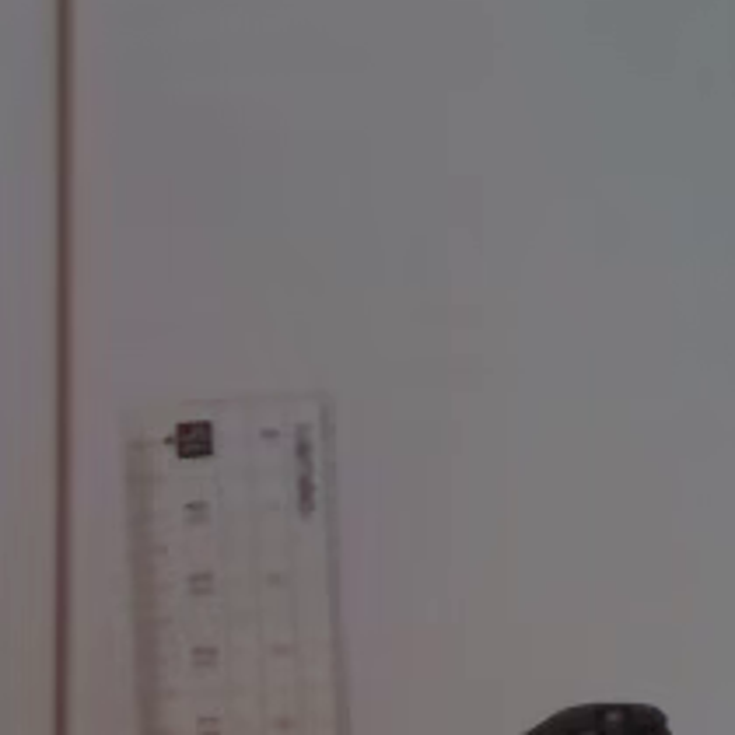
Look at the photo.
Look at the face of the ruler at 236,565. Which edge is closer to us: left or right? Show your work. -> Normal (right, down, forward): x=0.73, y=0.00, z=-0.68
Result: Left.
